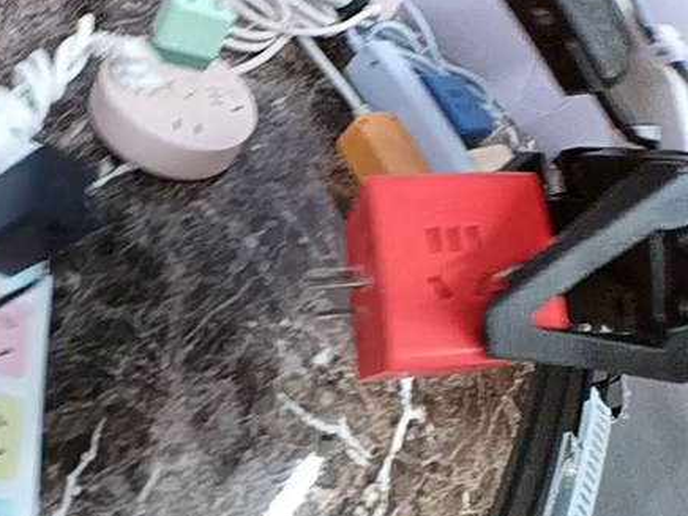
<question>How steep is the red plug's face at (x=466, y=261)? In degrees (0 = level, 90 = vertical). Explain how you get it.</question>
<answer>Normal (right, down, forward): [0.11, -0.27, -0.96]
Up: [0.57, -0.44, -0.70]
Result: 32 deg</answer>
